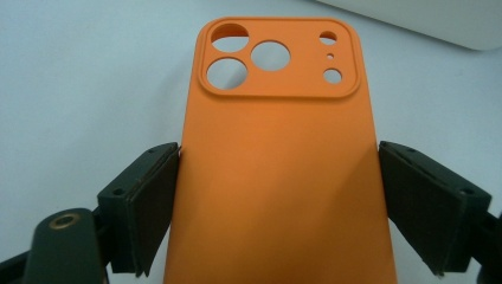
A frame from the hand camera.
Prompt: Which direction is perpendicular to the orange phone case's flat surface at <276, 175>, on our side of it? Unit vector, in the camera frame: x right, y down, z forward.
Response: [-0.02, -0.34, -0.94]

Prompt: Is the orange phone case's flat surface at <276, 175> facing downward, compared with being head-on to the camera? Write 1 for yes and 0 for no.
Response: 0

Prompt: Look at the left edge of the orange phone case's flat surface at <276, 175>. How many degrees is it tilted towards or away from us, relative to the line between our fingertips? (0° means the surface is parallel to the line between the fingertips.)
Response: Away by 1 deg

